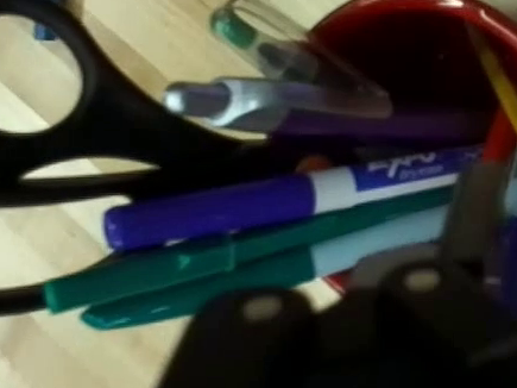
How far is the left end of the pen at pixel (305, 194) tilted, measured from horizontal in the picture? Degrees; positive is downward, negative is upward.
11
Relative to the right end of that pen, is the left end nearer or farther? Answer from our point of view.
Nearer.
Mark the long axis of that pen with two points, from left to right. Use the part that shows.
(104, 234) and (481, 159)
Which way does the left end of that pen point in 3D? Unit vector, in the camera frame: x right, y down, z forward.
x=-0.96, y=0.18, z=-0.24
